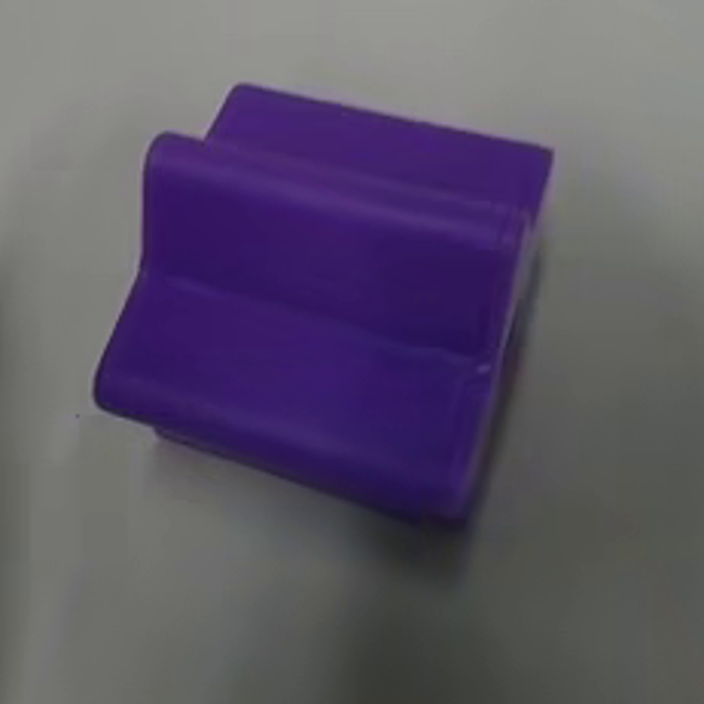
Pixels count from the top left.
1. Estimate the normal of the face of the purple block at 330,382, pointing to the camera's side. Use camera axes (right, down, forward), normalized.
[-0.03, -0.35, -0.94]
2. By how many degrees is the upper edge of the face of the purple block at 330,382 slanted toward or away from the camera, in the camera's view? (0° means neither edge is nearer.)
19 deg away
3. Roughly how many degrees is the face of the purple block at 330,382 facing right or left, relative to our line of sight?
3 deg left
